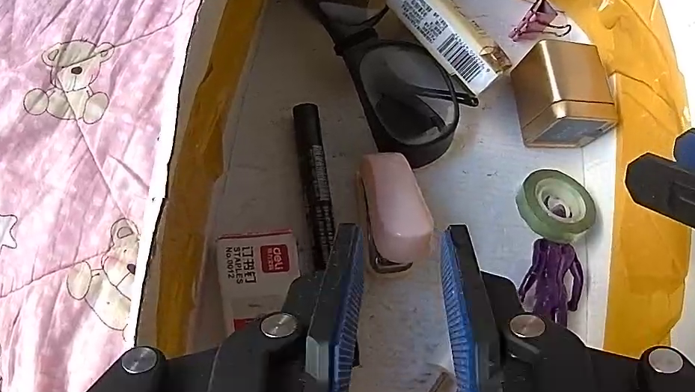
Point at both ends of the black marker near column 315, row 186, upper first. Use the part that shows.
column 304, row 103 and column 328, row 269
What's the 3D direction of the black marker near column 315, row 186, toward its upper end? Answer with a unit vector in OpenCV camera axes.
[-0.16, -0.96, 0.22]
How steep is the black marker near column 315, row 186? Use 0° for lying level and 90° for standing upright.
0°
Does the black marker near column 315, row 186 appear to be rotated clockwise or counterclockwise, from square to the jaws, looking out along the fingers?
counterclockwise
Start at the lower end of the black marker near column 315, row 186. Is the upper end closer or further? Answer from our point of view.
further
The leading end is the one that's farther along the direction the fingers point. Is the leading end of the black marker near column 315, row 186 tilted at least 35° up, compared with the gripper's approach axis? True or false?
true
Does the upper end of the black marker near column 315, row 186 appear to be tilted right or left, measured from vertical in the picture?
left
